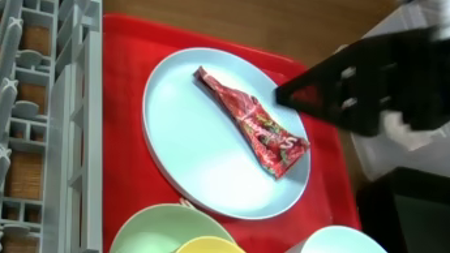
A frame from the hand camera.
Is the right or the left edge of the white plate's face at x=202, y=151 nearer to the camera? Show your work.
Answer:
Normal (right, down, forward): [0.58, -0.45, -0.68]
Result: Left.
